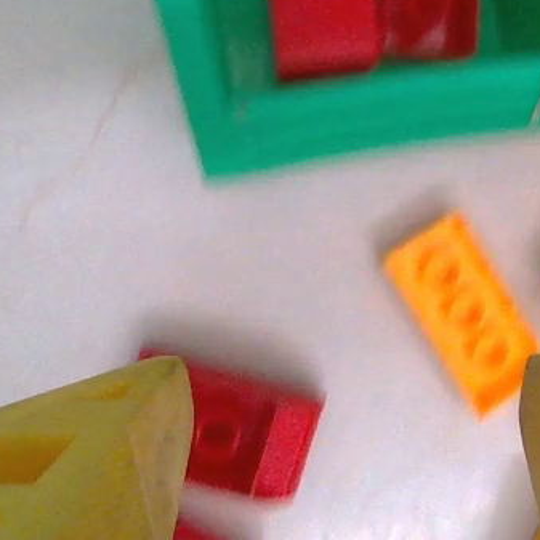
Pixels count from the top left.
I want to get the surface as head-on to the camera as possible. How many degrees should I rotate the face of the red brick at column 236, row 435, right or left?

turn it right by 4 deg

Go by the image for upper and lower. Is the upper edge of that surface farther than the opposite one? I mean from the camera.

no

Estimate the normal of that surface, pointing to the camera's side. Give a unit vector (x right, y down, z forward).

x=-0.02, y=0.12, z=-0.99

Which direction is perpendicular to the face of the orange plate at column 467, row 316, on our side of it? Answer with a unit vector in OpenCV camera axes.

x=-0.02, y=0.13, z=-0.99

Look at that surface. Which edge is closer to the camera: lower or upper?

upper

